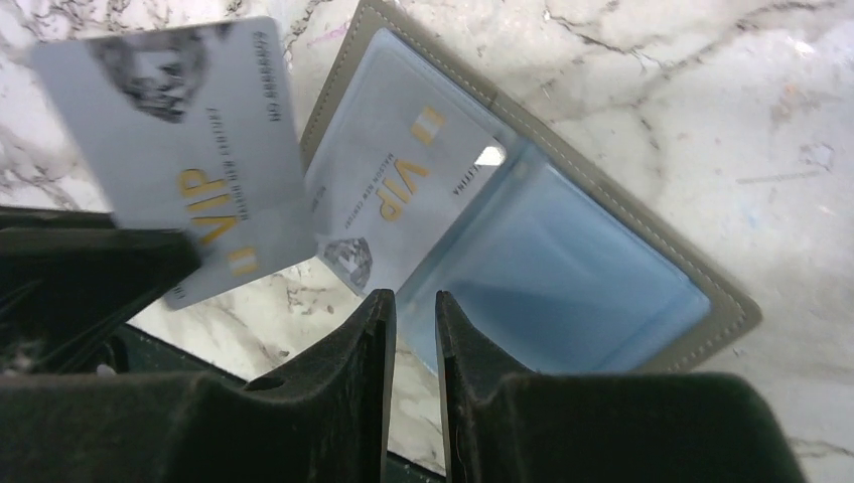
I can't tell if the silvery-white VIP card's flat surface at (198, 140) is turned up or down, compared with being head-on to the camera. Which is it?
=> Down
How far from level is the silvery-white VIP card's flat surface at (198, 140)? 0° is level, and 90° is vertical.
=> 59 degrees
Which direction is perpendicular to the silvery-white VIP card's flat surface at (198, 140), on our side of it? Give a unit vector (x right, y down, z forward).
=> [0.47, 0.58, -0.67]
